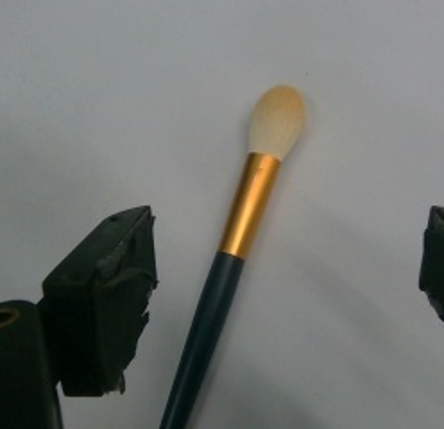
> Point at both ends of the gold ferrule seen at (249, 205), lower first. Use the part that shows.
(233, 255) and (265, 154)
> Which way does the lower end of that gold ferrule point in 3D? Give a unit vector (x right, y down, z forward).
(-0.31, 0.92, -0.24)
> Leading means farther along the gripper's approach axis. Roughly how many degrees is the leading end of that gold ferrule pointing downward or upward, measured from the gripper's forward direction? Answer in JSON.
{"direction": "up", "degrees": 56}
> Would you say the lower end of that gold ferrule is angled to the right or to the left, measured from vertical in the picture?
Left.
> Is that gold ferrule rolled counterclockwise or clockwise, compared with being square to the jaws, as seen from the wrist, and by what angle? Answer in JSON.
{"direction": "CW", "degrees": 20}
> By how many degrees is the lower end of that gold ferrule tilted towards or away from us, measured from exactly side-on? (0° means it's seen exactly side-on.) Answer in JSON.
{"direction": "towards", "degrees": 17}
